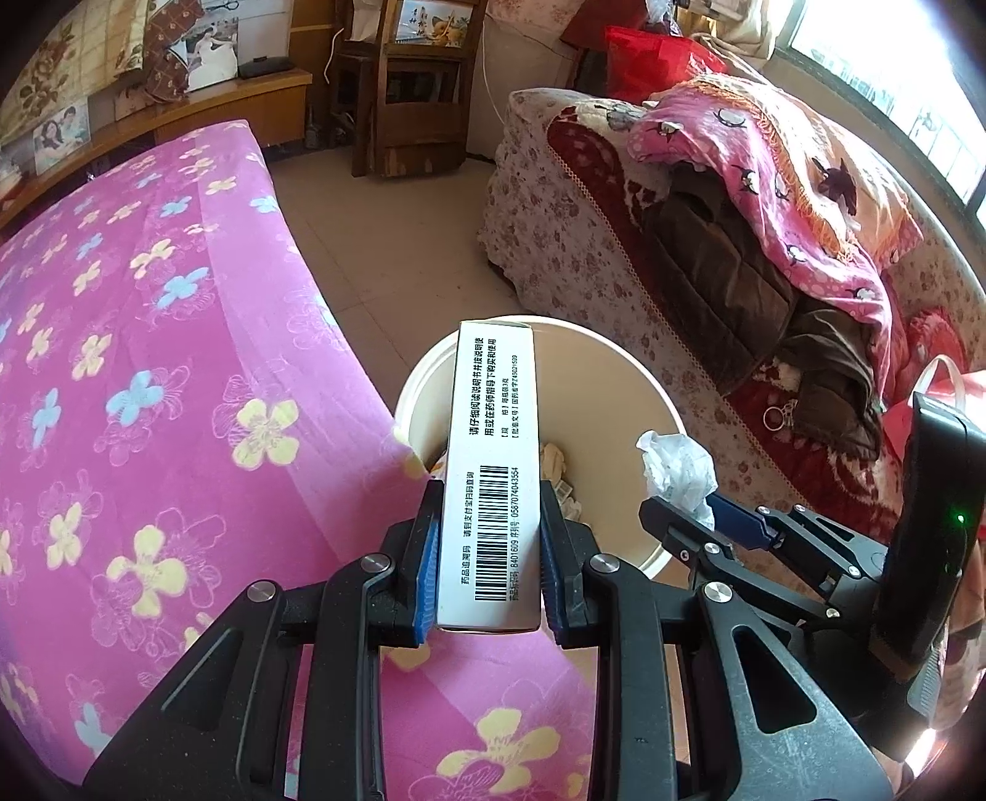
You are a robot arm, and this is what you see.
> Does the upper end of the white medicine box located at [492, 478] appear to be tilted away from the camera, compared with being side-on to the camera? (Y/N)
Y
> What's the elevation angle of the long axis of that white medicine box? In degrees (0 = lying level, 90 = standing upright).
1 degree.
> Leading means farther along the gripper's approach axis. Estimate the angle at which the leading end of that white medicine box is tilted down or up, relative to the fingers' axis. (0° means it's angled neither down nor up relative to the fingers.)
42 degrees up.
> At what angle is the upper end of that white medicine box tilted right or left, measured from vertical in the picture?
1 degree right.
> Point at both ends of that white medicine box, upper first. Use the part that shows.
[495, 320] and [488, 634]
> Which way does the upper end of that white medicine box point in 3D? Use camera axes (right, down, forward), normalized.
(0.02, -0.84, 0.54)
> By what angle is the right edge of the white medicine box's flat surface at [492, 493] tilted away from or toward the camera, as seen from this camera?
8 degrees away.
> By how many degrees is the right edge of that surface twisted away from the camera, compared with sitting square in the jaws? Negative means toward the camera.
6
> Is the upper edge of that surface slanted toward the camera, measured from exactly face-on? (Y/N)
N
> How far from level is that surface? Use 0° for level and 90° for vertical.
6 degrees.
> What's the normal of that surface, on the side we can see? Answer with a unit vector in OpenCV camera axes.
(0.13, -0.53, -0.84)
